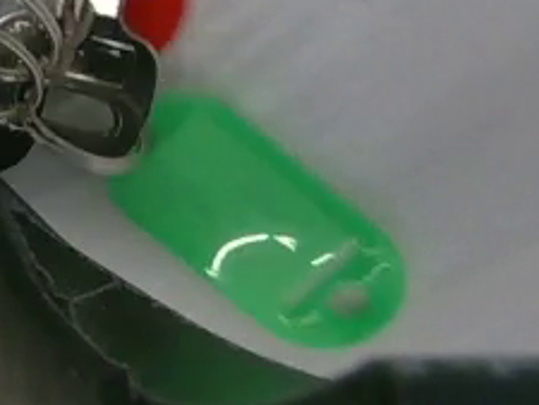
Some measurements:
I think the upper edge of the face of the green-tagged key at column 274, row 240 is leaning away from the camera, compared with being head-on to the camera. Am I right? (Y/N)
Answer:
N
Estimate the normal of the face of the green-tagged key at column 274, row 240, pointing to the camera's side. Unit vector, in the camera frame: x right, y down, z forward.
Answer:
[0.09, 0.40, -0.91]
